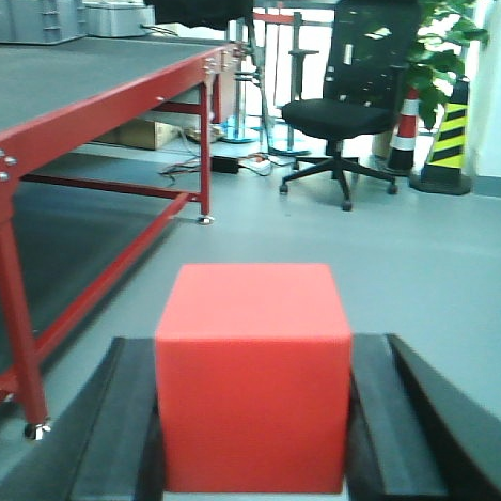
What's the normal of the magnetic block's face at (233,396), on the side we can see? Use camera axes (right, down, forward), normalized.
x=0.03, y=0.42, z=-0.91
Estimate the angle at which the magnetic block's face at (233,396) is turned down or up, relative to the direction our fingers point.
1° down
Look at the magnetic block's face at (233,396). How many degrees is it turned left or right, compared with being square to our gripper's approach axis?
1° right
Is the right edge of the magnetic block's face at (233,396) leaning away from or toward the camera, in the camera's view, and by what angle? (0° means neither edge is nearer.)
0°
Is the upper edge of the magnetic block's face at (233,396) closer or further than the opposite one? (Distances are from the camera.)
closer
